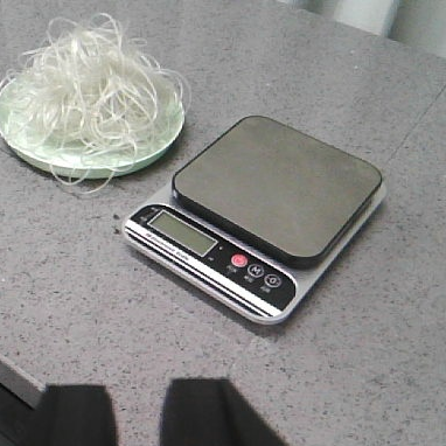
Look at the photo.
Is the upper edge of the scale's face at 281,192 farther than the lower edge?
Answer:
yep
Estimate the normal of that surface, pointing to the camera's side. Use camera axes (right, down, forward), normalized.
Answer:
(0.16, -0.71, -0.69)
